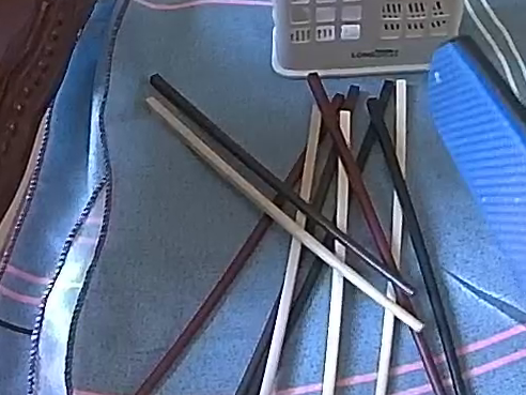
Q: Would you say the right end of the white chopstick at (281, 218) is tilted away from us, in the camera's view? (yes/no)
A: no
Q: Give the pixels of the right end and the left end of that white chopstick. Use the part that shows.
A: (422, 330) and (144, 95)
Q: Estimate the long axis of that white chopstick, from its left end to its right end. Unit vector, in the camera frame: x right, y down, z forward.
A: (0.64, 0.58, -0.50)
